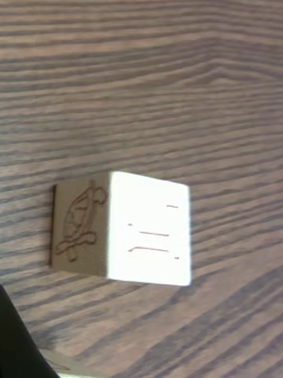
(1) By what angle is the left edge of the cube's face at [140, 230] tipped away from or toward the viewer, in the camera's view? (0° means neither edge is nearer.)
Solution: toward by 45°
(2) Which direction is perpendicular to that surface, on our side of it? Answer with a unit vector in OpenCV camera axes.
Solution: x=0.71, y=-0.11, z=-0.70
